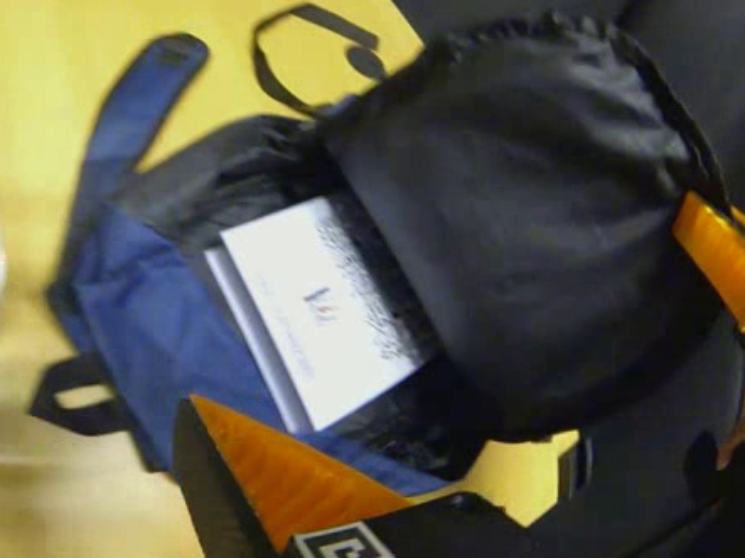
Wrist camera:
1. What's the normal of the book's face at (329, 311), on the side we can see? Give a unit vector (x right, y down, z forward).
x=0.58, y=-0.24, z=-0.78
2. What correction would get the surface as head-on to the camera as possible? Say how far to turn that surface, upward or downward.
Turn it downward by 12°.
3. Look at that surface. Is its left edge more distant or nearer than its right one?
Nearer.
